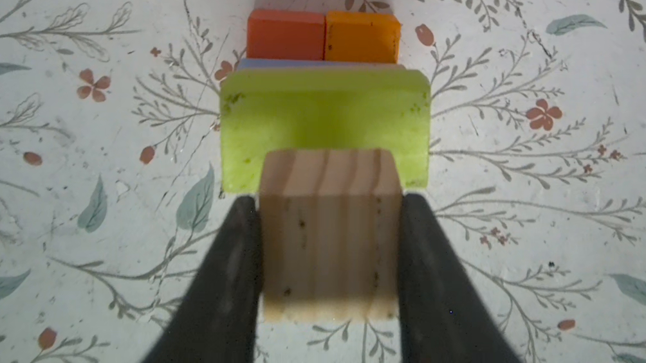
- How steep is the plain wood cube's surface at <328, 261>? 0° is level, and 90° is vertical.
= 7 degrees
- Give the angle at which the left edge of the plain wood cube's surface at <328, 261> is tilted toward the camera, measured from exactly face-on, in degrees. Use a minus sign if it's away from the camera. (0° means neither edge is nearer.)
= 2
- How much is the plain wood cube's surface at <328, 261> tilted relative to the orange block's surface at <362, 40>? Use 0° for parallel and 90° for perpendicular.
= 3 degrees
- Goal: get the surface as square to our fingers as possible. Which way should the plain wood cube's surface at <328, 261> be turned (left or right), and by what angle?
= turn it 2 degrees left
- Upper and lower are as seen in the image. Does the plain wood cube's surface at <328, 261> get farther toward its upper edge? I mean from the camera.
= no
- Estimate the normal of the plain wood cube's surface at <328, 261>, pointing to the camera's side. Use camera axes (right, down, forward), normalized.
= (0.02, 0.45, -0.89)
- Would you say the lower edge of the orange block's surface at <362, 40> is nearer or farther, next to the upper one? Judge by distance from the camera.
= farther
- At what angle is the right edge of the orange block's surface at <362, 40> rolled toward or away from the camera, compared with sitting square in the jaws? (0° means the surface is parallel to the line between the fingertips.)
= 0 degrees
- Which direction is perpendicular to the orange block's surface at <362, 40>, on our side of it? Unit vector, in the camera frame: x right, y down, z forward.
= (0.00, 0.49, -0.87)
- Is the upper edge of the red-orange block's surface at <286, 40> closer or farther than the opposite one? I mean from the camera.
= closer
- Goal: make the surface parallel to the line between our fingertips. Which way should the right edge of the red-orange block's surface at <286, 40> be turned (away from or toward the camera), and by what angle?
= turn it 1 degree toward the camera
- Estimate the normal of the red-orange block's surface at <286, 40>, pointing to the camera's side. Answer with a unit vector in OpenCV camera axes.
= (0.01, 0.51, -0.86)
